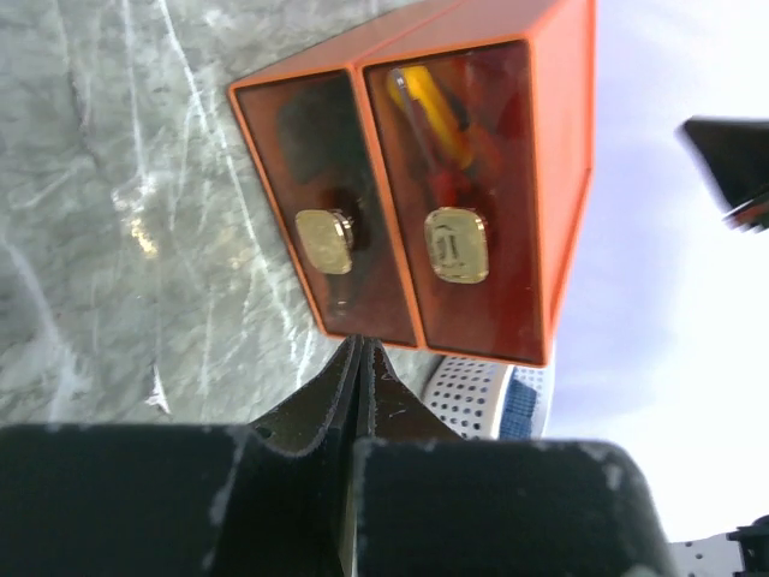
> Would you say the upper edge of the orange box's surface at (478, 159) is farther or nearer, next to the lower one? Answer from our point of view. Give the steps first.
Normal (right, down, forward): (-0.42, 0.59, -0.69)
Result: nearer
